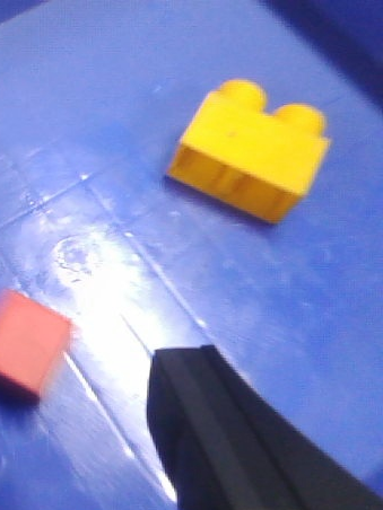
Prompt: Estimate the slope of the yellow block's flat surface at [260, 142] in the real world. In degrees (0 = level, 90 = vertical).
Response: 3°

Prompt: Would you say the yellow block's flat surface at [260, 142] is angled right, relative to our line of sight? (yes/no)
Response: yes

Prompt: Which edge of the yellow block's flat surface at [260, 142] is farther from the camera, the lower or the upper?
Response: upper

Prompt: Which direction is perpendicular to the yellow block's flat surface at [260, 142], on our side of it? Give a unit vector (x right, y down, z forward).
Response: [0.20, -0.38, -0.90]

